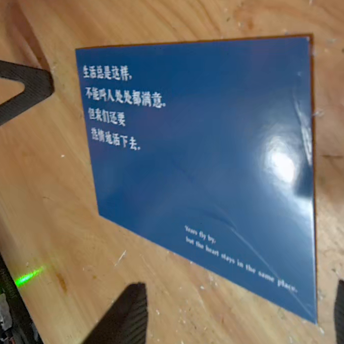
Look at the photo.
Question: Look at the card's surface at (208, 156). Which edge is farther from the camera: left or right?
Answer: The left edge

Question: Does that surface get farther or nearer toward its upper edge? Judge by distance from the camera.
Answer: Nearer

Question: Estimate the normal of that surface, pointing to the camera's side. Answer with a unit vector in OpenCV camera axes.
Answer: [-0.75, 0.30, -0.59]

